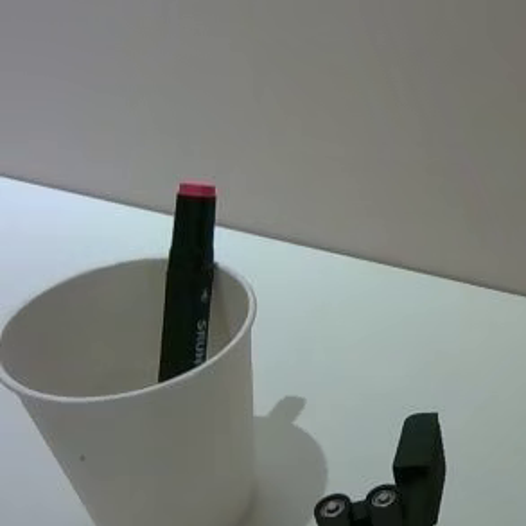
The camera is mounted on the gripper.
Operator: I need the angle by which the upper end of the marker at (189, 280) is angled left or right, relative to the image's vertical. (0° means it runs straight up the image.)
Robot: Right by 5 degrees.
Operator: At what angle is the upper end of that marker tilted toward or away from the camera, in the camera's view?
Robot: Toward by 6 degrees.
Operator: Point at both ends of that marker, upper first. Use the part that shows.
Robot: (197, 183) and (180, 381)
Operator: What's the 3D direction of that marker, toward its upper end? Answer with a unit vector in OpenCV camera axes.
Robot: (0.07, -0.99, -0.07)
